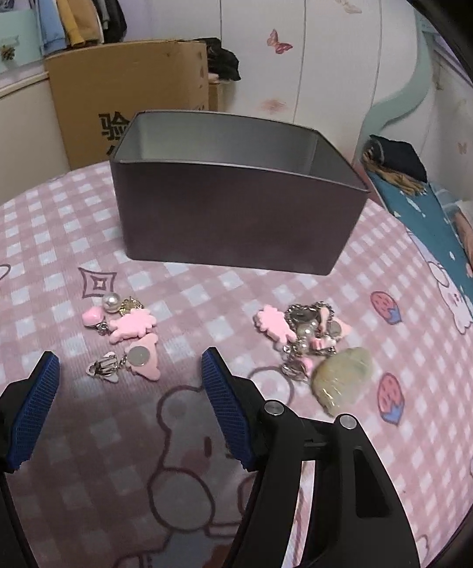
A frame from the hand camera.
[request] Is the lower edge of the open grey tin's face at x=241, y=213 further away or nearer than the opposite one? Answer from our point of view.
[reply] further away
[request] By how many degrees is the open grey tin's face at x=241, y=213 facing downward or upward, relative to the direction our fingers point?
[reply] down by 40°
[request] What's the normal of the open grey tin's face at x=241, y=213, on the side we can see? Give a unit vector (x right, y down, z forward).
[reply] [0.07, 0.78, -0.62]
